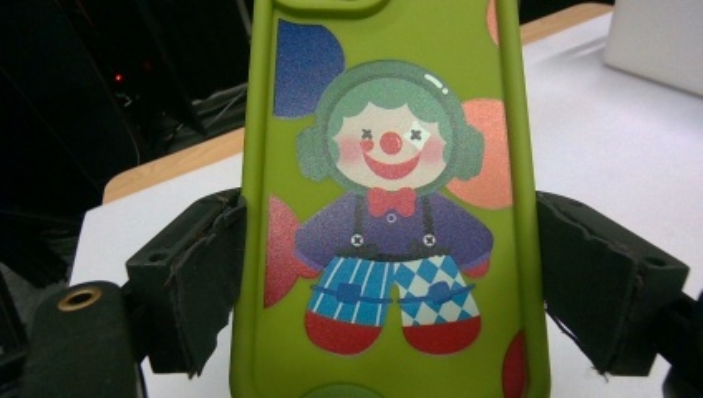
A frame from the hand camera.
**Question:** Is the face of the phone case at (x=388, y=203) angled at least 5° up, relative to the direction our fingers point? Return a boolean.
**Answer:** True

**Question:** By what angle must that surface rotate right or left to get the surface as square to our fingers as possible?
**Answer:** 0°.

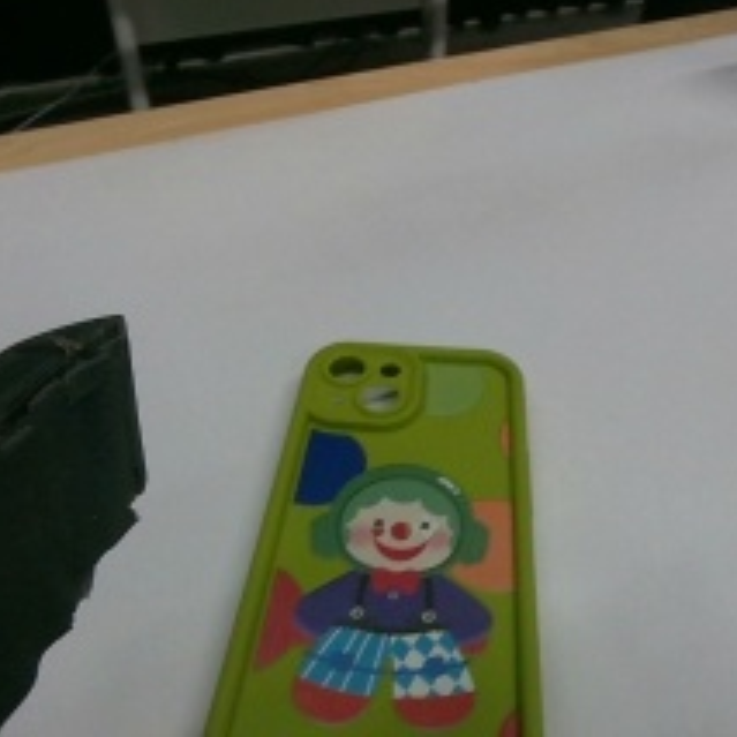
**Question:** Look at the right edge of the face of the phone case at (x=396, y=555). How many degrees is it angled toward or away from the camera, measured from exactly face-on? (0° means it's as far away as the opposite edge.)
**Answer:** 0°.

